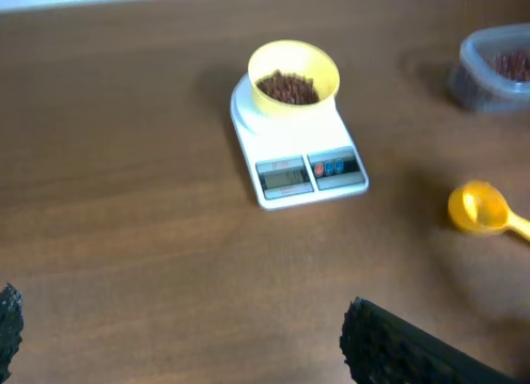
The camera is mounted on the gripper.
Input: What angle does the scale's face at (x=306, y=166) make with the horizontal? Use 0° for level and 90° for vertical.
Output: 7°
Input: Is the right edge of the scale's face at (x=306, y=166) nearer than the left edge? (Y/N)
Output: N
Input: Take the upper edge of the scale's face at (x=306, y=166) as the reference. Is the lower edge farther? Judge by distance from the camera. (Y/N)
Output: N
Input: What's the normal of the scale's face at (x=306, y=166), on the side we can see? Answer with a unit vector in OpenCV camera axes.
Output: (0.25, -0.35, -0.90)
